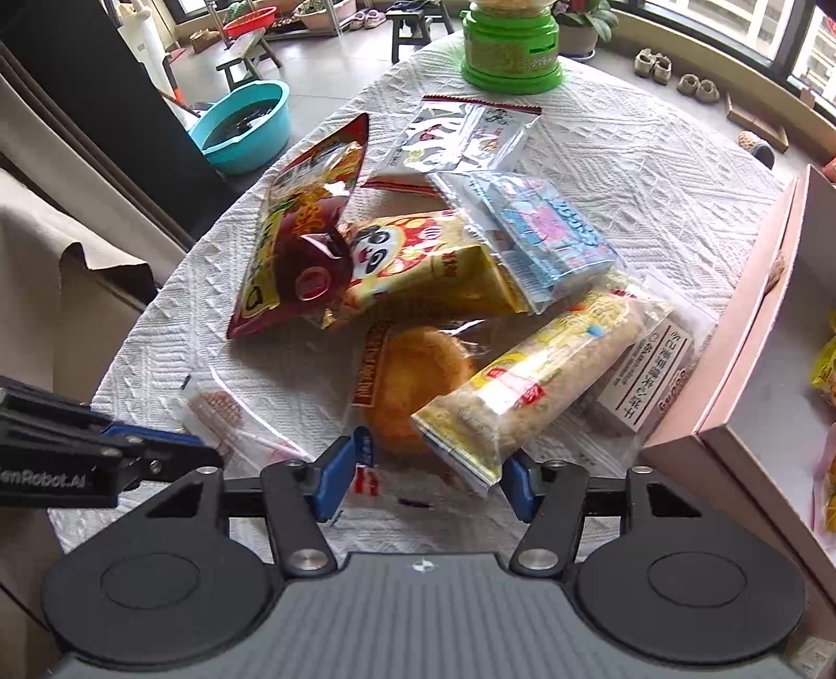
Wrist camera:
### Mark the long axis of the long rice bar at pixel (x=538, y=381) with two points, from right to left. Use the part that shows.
(x=634, y=299) and (x=437, y=459)

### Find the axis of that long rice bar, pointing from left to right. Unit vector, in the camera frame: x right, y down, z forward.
x=0.80, y=-0.50, z=0.33

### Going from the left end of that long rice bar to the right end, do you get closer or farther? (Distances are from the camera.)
farther

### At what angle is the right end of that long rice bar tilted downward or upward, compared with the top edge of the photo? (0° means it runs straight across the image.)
up by 39 degrees

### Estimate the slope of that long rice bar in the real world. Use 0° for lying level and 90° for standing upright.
14 degrees

